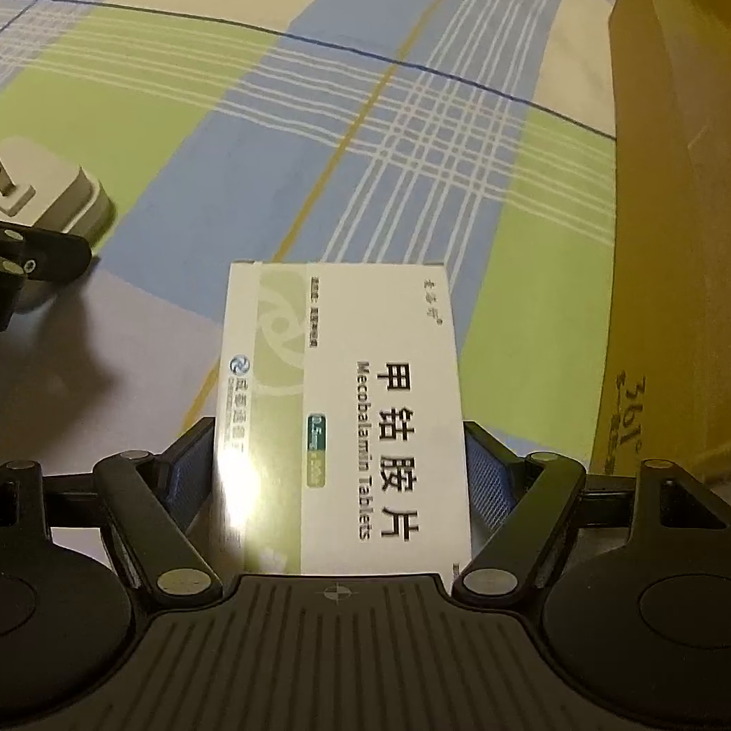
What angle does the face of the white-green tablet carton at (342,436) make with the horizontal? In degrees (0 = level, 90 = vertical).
1°
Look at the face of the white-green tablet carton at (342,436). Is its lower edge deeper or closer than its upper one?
closer
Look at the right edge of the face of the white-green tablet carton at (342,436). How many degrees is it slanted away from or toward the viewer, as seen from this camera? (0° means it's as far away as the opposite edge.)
2° away from the viewer
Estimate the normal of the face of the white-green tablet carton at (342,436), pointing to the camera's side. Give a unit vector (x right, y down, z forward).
(0.06, -0.36, -0.93)
